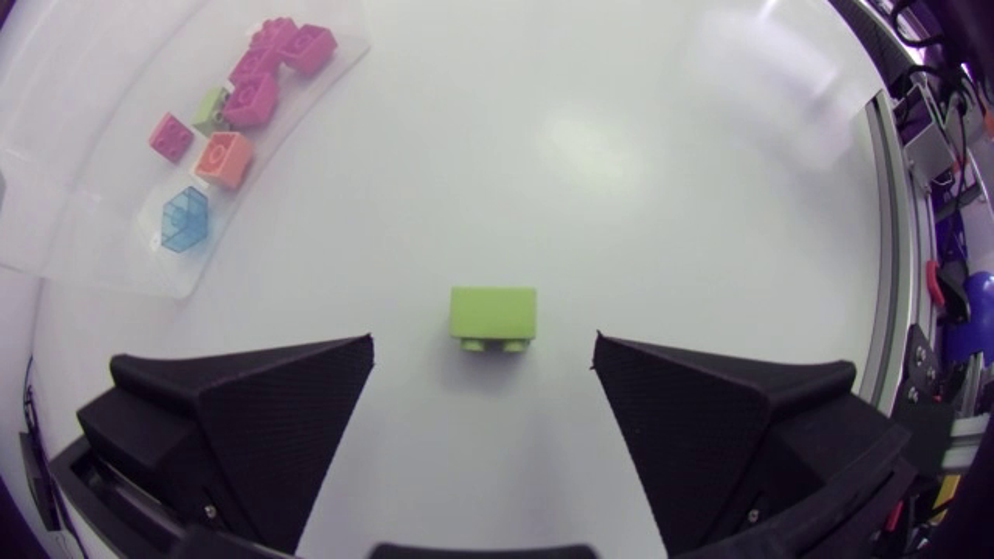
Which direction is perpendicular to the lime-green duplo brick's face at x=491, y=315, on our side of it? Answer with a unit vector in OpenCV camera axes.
(-0.01, -0.21, -0.98)
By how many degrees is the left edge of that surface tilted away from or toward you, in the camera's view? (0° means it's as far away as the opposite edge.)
away by 1 degree
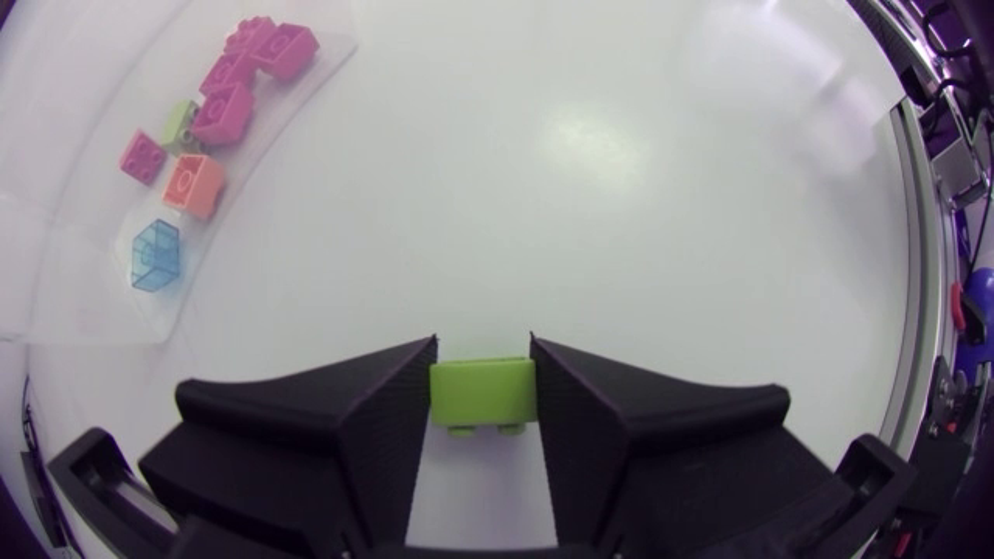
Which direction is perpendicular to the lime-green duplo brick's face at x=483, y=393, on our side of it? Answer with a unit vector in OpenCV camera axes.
(-0.02, -0.05, -1.00)
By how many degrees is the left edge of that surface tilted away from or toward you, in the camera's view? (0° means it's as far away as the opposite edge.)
away by 3 degrees
